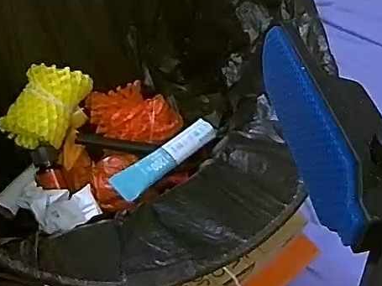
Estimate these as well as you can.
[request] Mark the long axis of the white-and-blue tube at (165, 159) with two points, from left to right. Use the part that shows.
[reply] (116, 194) and (212, 123)
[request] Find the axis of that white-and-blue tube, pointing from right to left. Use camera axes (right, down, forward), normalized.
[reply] [-0.69, 0.55, -0.47]
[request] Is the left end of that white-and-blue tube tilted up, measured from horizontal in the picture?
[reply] Nope.
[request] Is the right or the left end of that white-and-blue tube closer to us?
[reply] Left.
